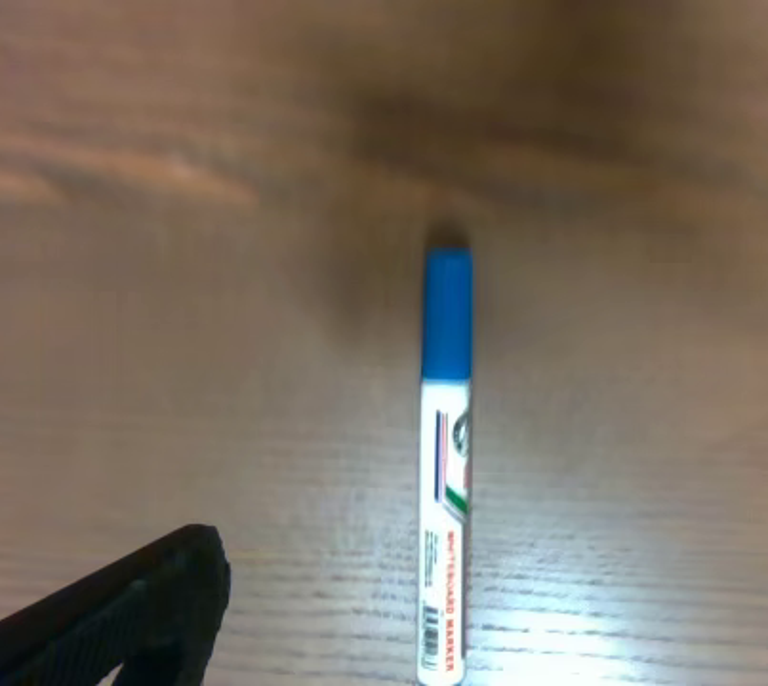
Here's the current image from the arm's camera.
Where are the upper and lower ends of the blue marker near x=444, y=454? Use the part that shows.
x=449, y=248 and x=438, y=685
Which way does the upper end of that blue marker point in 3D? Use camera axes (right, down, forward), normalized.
[0.02, -1.00, -0.06]
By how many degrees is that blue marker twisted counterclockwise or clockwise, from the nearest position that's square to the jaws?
1° clockwise.
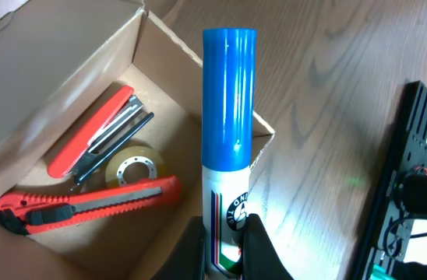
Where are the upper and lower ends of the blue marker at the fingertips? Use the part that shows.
x=234, y=28 and x=219, y=279
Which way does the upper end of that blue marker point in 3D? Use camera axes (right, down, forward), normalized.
[0.05, -0.98, -0.18]
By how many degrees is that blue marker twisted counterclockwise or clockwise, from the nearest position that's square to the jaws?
3° clockwise.
